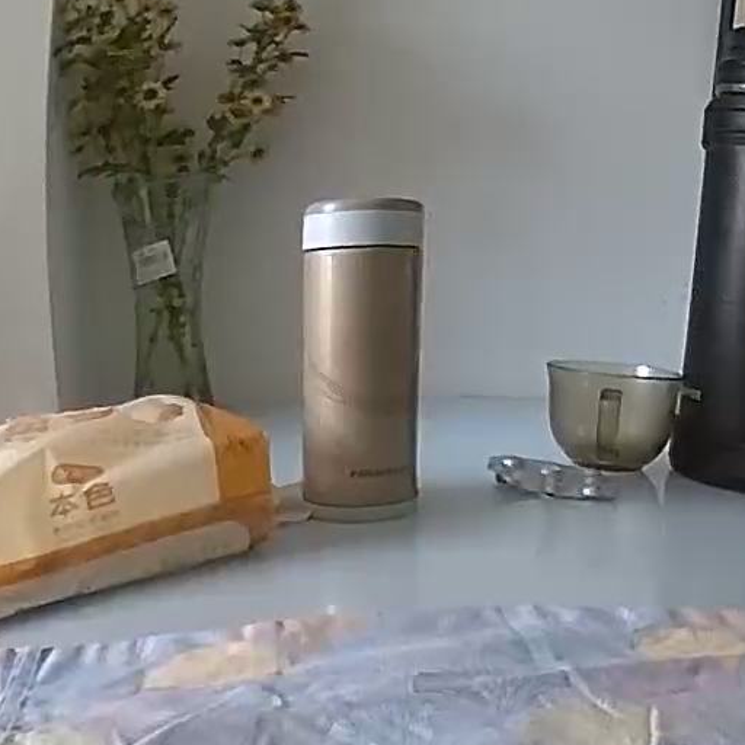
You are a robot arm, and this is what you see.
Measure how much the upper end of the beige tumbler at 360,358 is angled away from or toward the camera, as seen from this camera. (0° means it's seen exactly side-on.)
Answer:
toward the camera by 4°
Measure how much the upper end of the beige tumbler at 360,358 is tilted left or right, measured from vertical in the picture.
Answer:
right by 1°
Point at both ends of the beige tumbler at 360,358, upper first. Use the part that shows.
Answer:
366,198 and 358,520
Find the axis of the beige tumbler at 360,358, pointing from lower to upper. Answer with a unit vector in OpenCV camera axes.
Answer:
x=0.00, y=-1.00, z=-0.08
